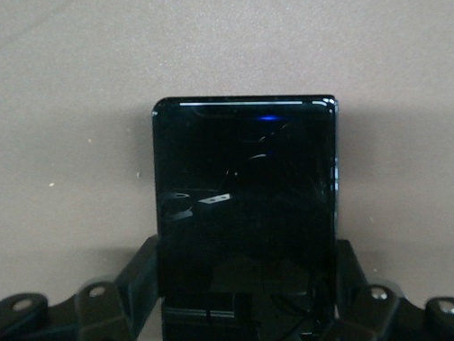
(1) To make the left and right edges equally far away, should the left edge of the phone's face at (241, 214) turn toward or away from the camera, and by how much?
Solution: turn it 7° toward the camera
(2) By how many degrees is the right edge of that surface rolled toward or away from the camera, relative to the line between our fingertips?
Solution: 2° toward the camera
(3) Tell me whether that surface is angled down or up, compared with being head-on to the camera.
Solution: down
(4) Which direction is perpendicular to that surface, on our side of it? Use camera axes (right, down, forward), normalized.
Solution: [-0.15, 0.20, -0.97]
